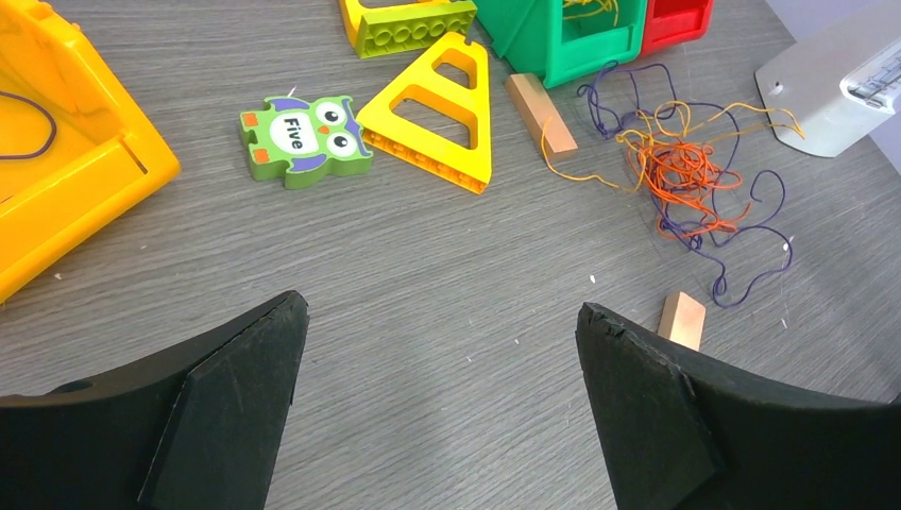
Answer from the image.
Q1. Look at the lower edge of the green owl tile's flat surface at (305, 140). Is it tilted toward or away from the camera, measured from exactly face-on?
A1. toward

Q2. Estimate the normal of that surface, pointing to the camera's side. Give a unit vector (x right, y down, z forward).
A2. [0.34, -0.39, -0.85]

